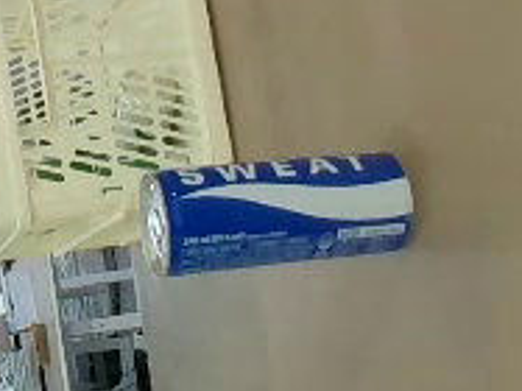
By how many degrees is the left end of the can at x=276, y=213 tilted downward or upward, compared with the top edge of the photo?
Downward by 6 degrees.
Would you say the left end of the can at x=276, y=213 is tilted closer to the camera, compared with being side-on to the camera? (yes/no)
Yes.
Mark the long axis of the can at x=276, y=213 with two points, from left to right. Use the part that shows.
x=141, y=228 and x=411, y=201
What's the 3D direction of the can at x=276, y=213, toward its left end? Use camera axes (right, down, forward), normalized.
(-0.95, 0.10, -0.30)
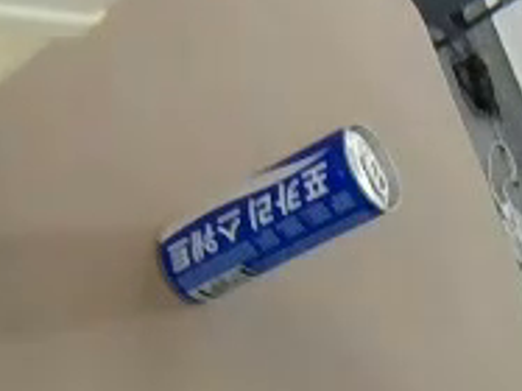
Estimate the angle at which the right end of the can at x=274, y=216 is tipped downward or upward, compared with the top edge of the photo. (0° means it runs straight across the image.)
Upward by 28 degrees.
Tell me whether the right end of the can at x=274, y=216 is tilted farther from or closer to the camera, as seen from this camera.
Closer to the camera.
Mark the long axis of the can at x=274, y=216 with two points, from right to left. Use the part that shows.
x=386, y=158 and x=164, y=278
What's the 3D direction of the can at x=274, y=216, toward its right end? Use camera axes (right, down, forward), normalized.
(0.78, -0.43, -0.46)
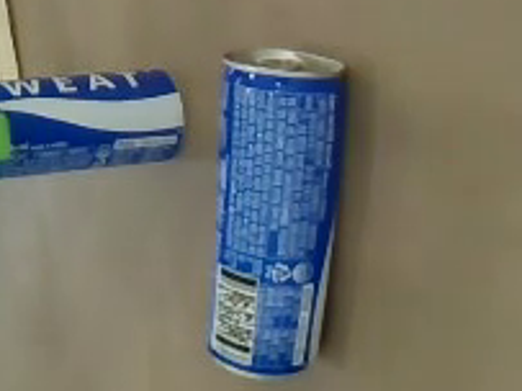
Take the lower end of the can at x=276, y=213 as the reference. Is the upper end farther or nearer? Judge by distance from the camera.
Nearer.
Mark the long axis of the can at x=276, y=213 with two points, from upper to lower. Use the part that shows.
x=289, y=49 and x=254, y=375
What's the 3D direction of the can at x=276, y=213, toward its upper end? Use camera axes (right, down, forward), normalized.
(0.11, -0.96, -0.27)
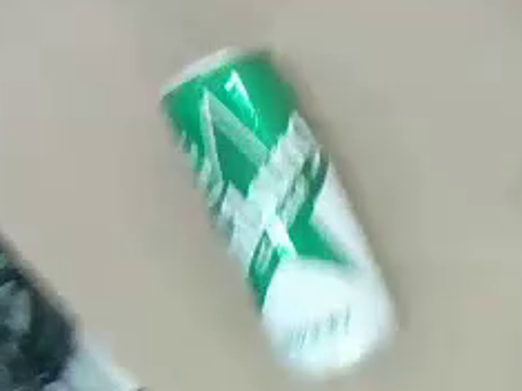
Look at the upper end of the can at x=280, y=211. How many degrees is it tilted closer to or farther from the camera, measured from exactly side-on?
Farther from the camera by 5 degrees.
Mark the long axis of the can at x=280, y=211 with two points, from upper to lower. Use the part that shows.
x=202, y=59 and x=353, y=366
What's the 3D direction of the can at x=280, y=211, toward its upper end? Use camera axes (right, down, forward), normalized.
(-0.43, -0.90, 0.11)
